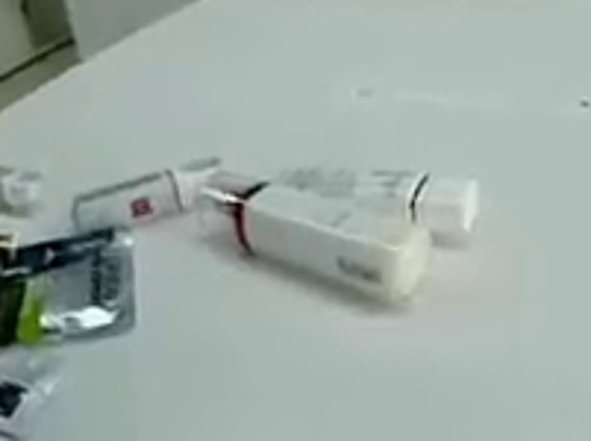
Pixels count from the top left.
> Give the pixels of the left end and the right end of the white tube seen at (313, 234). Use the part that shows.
(204, 190) and (422, 276)
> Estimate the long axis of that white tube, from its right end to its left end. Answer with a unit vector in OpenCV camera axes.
(-0.76, -0.30, 0.58)
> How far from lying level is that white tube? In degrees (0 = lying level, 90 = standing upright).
2°
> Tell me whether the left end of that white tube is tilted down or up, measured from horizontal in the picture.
up
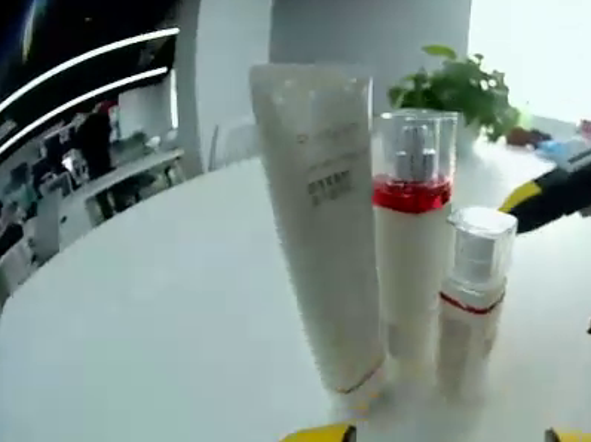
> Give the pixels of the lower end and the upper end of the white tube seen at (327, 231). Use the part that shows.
(364, 407) and (315, 55)
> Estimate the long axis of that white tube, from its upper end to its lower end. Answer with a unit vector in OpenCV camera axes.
(0.18, 0.93, 0.31)
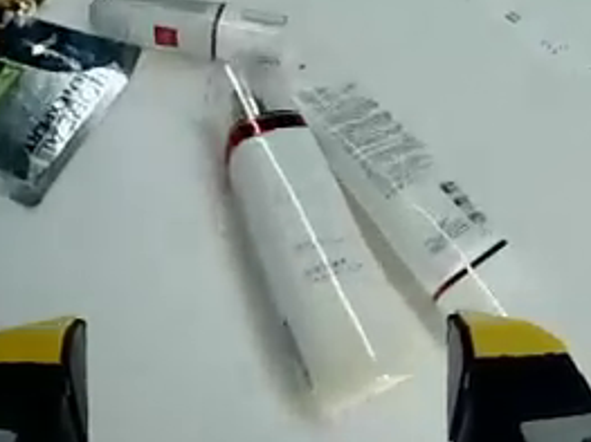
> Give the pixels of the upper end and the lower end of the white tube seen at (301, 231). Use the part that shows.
(233, 63) and (369, 397)
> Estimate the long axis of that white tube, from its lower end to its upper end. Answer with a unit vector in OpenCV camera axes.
(-0.34, -0.85, 0.40)
